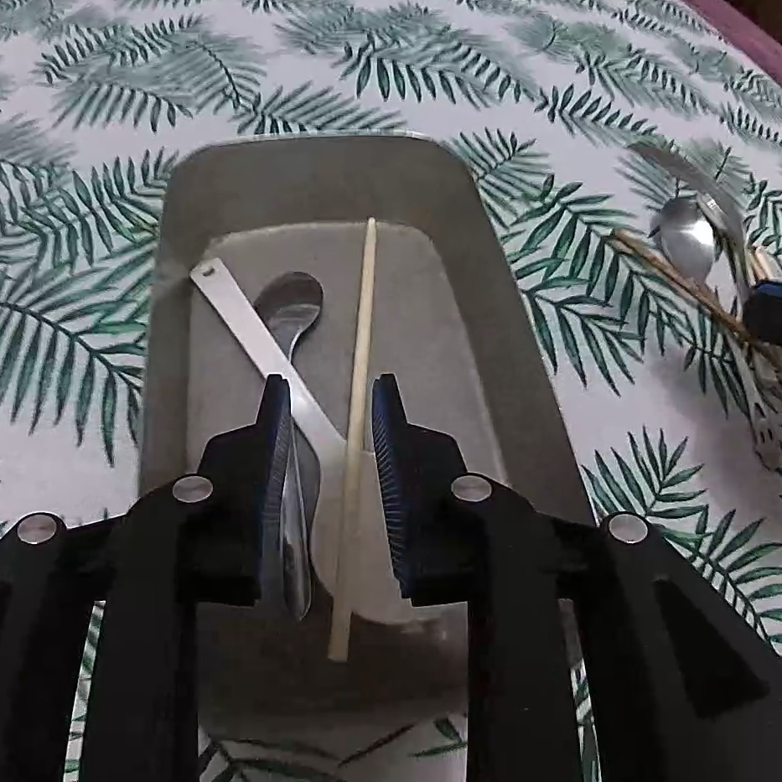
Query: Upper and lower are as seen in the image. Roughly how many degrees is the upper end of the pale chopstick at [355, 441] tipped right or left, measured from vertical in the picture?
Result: Right by 5°.
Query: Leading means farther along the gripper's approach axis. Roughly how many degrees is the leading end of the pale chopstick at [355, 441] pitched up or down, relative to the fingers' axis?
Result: Up by 32°.
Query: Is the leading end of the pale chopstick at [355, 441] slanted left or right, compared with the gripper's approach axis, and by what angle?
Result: Right by 6°.
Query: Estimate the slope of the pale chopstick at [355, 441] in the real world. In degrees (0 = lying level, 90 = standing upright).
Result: 3°.
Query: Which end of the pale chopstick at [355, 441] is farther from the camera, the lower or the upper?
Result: Upper.
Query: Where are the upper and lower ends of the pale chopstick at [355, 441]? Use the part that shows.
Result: [370, 218] and [335, 661]
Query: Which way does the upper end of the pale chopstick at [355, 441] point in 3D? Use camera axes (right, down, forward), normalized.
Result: x=0.03, y=-0.87, z=0.49
